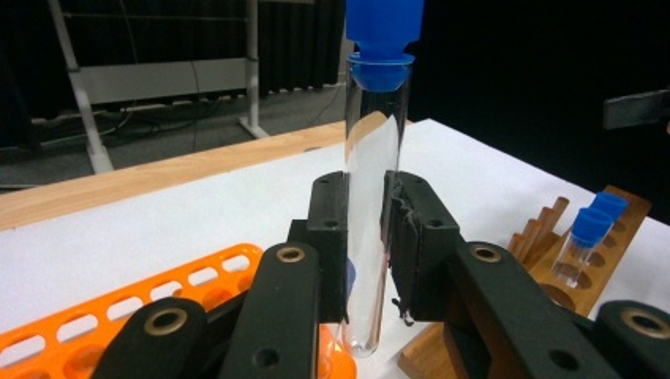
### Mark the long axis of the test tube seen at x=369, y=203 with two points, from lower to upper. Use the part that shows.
x=361, y=357 and x=376, y=53

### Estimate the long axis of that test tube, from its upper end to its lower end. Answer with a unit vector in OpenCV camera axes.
x=0.01, y=0.88, z=0.47

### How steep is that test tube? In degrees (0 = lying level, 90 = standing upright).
82 deg.

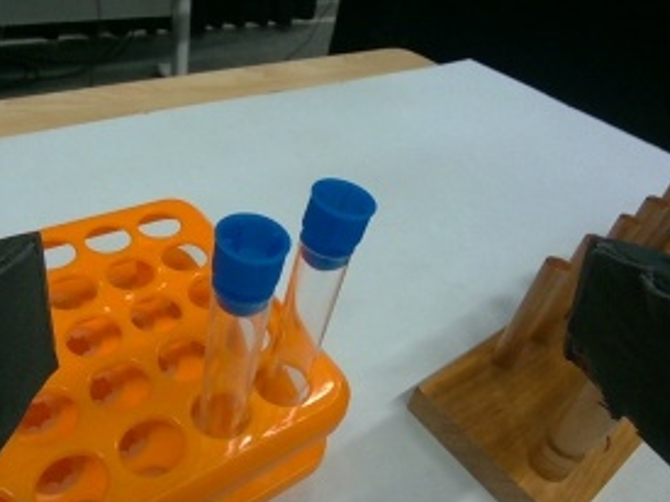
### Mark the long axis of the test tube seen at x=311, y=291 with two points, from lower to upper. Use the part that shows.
x=275, y=403 and x=346, y=181

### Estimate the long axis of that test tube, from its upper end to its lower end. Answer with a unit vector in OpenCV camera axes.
x=-0.25, y=0.75, z=0.61

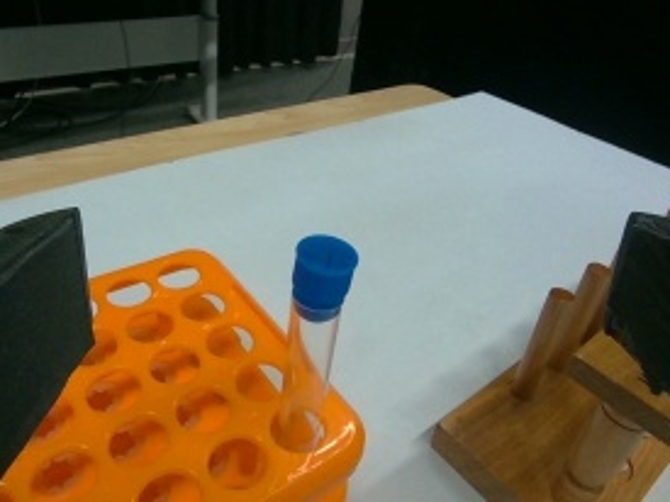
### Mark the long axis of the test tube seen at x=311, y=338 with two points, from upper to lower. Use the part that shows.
x=326, y=235 and x=294, y=451

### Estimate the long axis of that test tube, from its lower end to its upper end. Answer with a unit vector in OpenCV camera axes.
x=0.13, y=-0.80, z=-0.59

